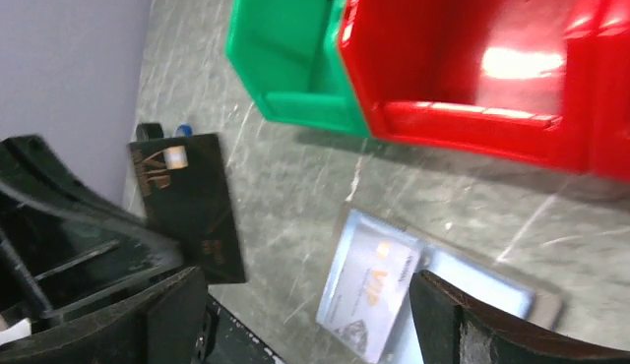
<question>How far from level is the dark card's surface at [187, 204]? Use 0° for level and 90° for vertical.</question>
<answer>47°.</answer>
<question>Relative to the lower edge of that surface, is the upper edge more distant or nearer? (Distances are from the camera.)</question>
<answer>Nearer.</answer>
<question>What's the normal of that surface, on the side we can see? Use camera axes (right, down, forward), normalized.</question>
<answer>x=-0.07, y=0.27, z=-0.96</answer>
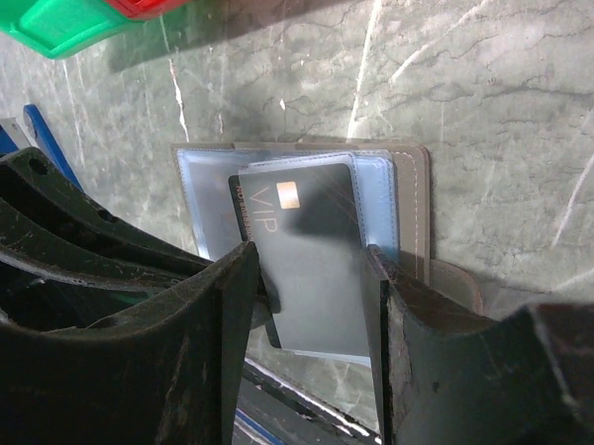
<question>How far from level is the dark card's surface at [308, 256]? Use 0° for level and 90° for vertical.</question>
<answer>15°.</answer>
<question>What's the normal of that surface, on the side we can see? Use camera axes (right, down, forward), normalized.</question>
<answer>x=-0.48, y=0.39, z=-0.78</answer>
